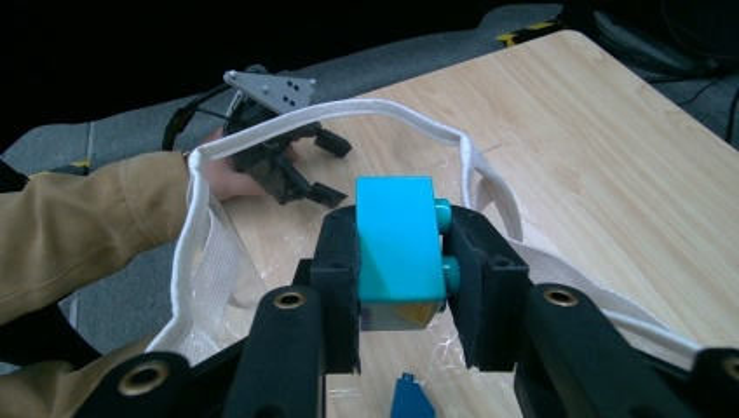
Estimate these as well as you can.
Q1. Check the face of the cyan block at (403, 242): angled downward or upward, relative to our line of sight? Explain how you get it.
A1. Normal (right, down, forward): [-0.03, -0.52, -0.86]
Result: up

